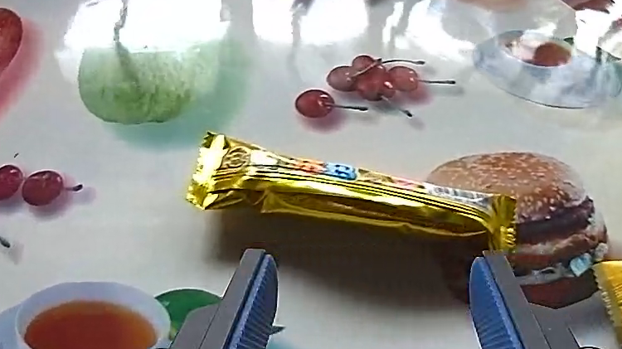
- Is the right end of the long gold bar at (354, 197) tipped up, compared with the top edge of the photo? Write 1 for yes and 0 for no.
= 0
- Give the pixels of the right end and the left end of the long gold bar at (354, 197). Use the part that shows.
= (518, 227) and (191, 163)
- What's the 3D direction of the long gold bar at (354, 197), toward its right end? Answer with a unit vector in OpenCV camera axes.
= (0.98, 0.20, -0.04)
